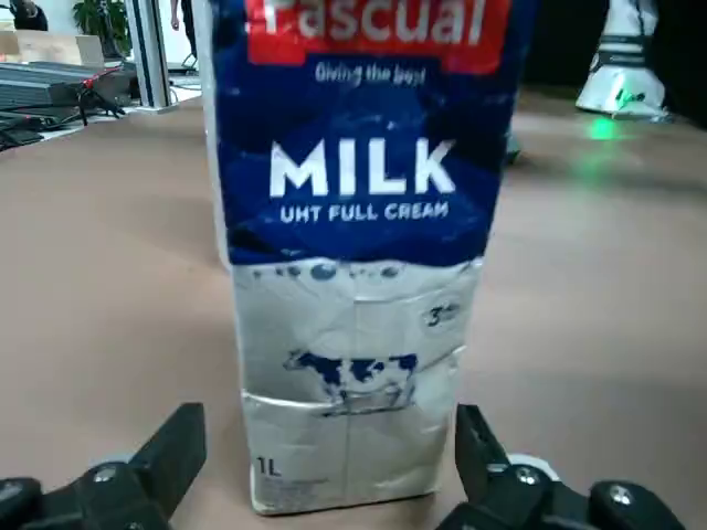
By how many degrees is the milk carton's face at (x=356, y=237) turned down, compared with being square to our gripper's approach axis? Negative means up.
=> 20
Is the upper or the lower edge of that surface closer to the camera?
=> The upper edge
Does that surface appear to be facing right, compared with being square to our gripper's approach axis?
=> Yes
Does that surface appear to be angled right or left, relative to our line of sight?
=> Right
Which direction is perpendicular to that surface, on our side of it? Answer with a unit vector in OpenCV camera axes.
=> [0.14, 0.44, -0.89]
